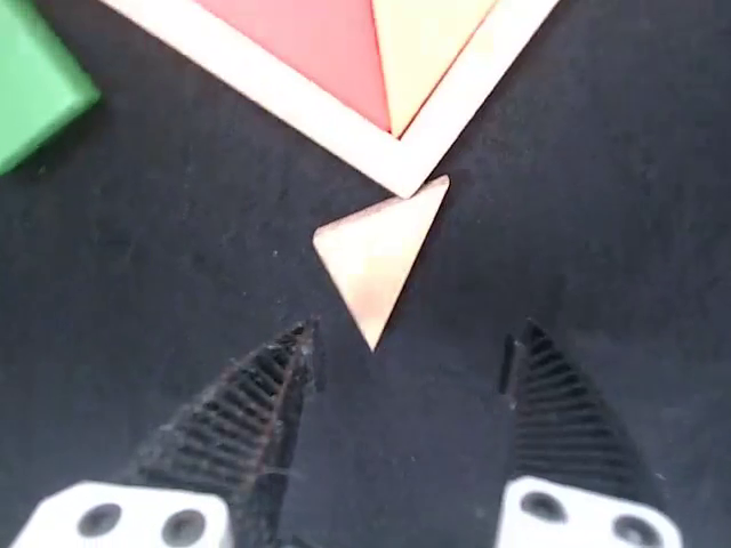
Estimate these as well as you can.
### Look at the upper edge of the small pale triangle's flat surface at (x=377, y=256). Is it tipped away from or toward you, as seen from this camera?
Toward me

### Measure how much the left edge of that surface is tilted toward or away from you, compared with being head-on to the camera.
3° away from me

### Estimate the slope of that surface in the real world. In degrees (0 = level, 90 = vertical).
3°

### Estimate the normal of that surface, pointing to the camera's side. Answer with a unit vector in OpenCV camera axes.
(-0.07, 0.47, -0.88)

